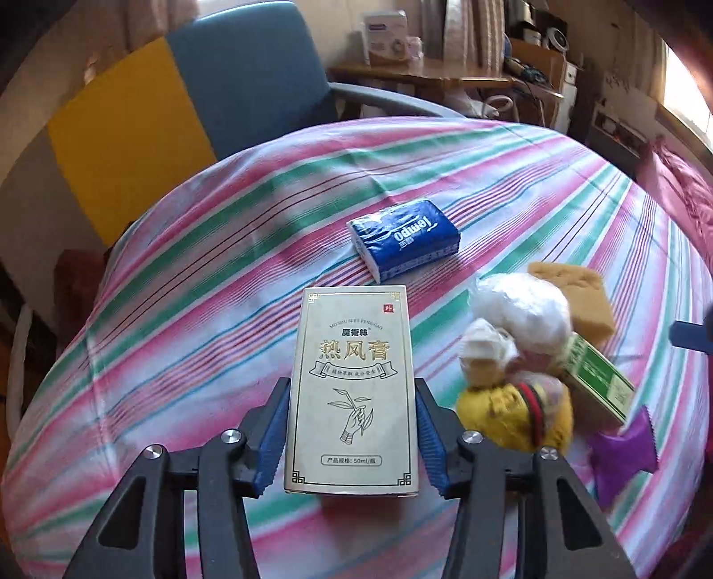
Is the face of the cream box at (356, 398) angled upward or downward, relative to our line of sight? Upward
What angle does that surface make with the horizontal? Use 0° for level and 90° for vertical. 4°
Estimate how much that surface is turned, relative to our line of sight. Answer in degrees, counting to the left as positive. 2
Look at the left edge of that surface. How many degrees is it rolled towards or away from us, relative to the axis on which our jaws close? Away from us by 4°
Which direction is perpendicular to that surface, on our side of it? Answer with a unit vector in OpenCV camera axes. [-0.04, -0.61, -0.79]
